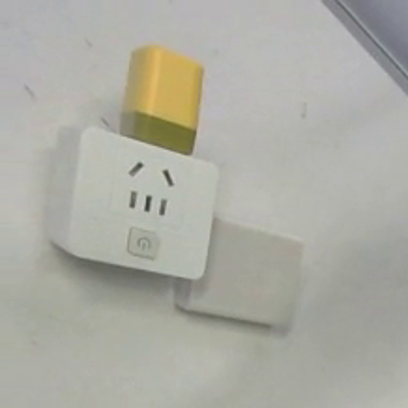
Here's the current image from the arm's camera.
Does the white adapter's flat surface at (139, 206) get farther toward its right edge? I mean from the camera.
yes
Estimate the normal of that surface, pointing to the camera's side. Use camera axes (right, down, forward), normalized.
(0.27, 0.02, -0.96)
